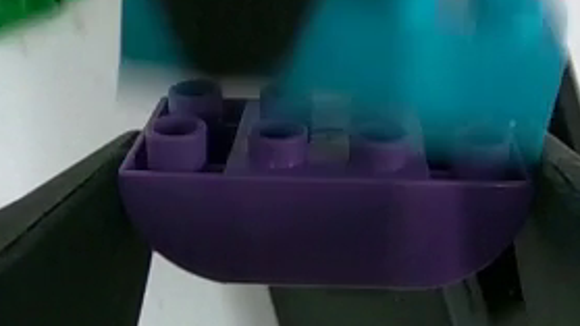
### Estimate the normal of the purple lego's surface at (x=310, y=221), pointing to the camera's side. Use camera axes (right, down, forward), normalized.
[-0.08, 0.55, -0.83]

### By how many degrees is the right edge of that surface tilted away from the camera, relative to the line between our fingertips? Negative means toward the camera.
0

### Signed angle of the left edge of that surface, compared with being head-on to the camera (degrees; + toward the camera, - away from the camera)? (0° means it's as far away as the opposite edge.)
-4

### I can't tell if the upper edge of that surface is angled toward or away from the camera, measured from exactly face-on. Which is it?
Toward

